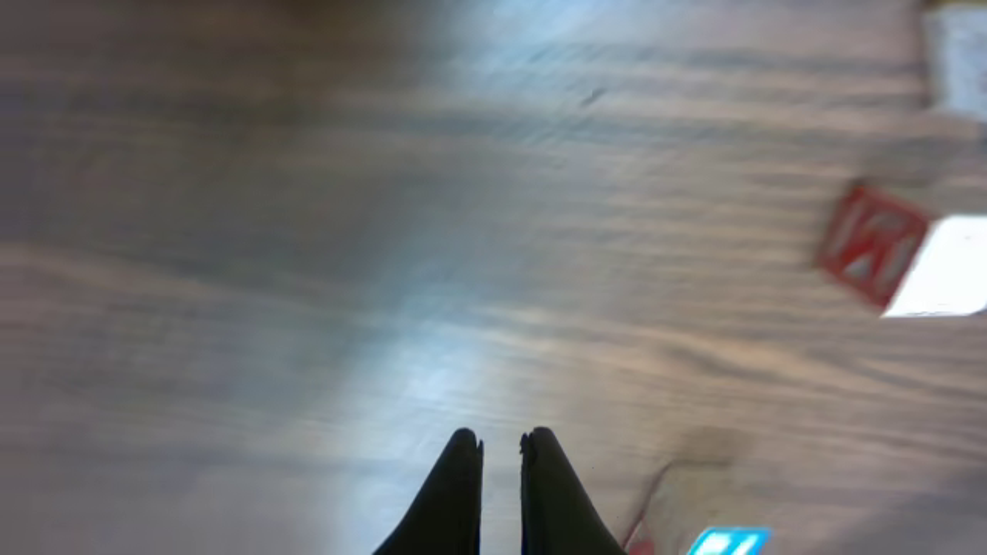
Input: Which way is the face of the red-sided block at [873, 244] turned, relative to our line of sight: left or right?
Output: left
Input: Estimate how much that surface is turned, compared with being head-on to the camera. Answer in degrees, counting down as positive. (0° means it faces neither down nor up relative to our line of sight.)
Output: -3
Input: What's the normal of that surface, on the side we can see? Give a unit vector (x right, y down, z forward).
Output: [-0.98, -0.01, -0.18]
